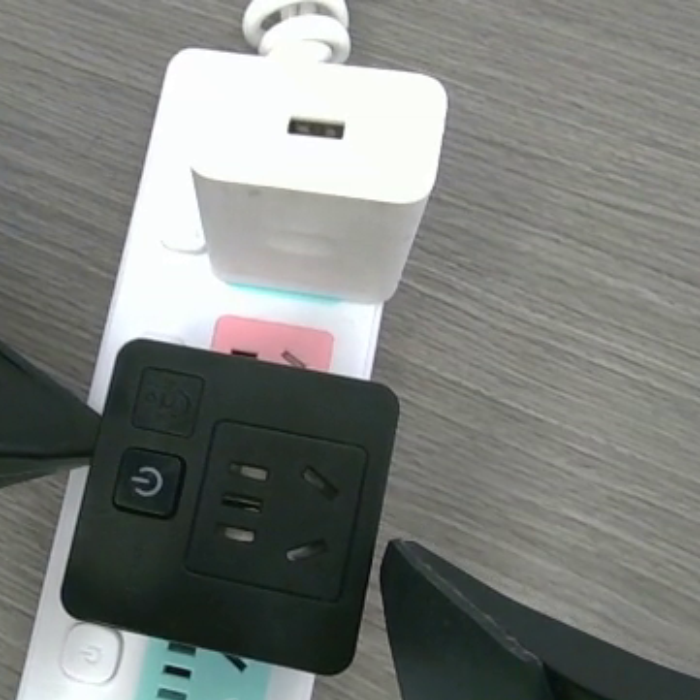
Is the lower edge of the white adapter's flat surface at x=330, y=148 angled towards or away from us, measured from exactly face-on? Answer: towards us
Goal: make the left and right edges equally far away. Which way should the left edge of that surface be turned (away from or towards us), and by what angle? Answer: turn it away from us by 2°
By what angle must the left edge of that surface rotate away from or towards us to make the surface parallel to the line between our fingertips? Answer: turn it towards us by 7°
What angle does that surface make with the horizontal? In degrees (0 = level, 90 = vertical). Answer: 1°
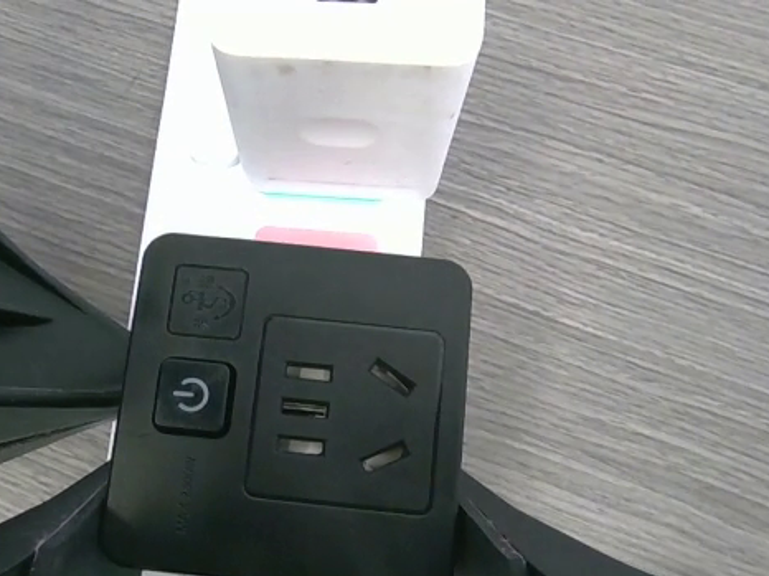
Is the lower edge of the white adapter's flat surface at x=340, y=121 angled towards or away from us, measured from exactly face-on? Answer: away from us
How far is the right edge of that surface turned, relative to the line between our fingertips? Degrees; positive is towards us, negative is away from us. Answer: 6
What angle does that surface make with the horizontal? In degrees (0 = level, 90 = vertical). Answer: 90°
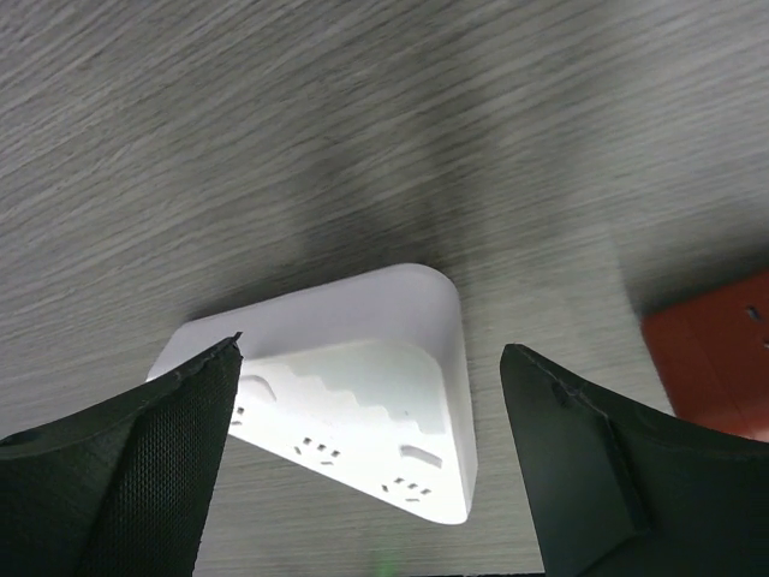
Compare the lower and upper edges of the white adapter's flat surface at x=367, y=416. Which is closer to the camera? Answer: the upper edge
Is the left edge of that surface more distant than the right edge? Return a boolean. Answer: true
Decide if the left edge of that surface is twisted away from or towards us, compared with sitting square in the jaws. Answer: away from us
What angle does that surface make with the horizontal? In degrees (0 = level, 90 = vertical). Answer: 10°
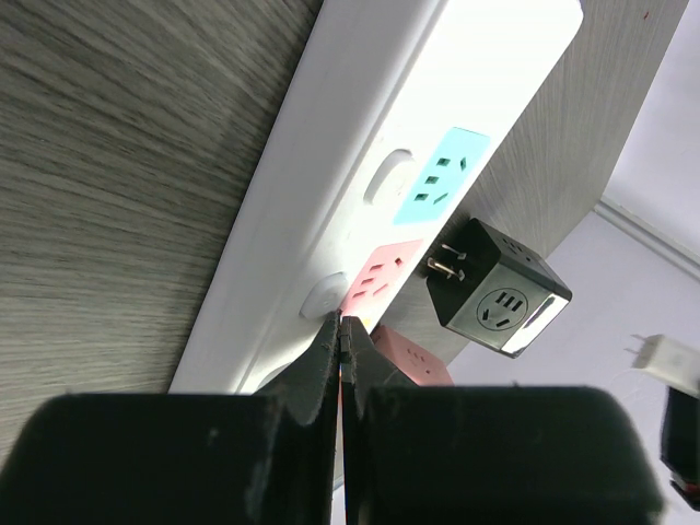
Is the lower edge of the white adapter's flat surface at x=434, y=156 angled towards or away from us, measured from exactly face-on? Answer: away from us
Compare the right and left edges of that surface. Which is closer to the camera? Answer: the left edge
